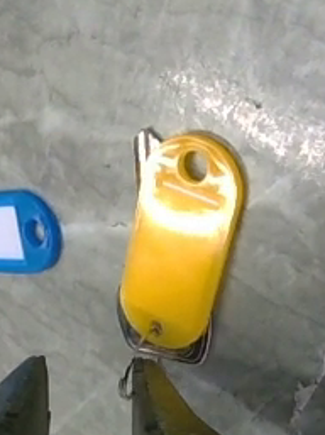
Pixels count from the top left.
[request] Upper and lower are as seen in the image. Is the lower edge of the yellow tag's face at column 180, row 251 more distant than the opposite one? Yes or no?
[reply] Yes.
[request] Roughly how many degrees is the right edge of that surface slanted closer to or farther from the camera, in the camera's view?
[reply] Closer by 30 degrees.
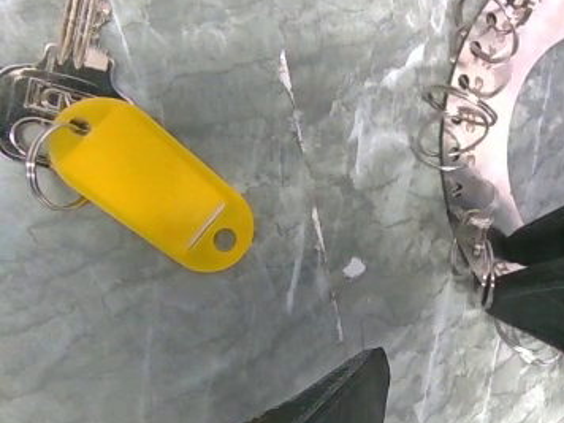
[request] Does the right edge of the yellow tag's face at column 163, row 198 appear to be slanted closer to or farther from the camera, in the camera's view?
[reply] Farther.
